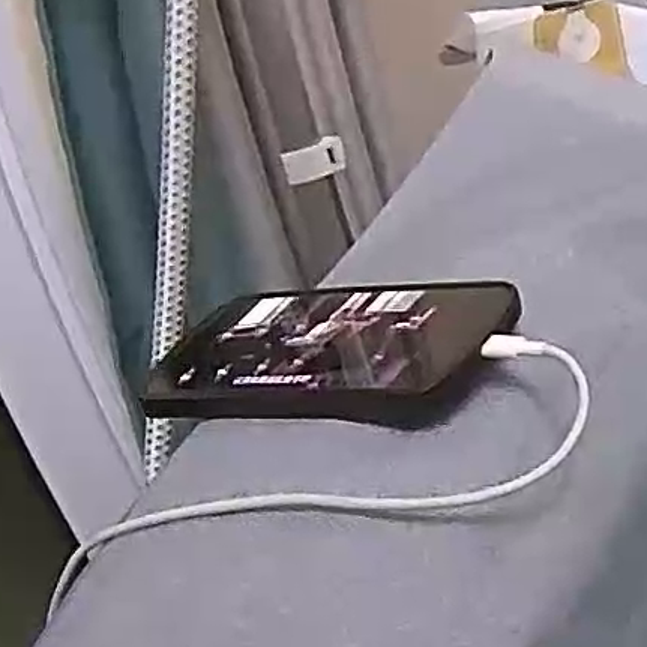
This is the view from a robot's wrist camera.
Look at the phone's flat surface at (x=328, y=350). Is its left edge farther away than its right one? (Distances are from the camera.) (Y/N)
Y
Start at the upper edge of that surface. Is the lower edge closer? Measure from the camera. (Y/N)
Y
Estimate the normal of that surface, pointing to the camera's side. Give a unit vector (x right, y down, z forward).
(-0.33, -0.85, -0.41)
